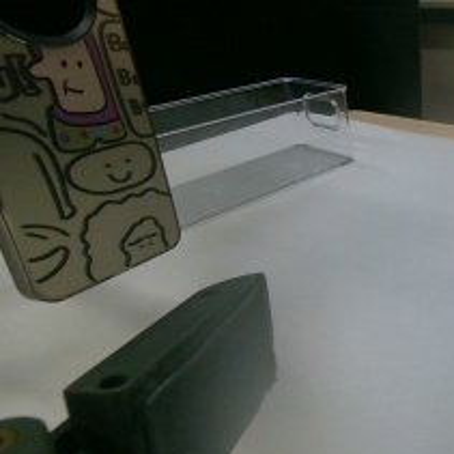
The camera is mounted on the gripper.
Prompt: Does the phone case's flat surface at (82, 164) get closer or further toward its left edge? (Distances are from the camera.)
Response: Closer

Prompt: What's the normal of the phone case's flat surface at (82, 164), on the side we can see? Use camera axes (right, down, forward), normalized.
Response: (0.60, 0.10, -0.79)

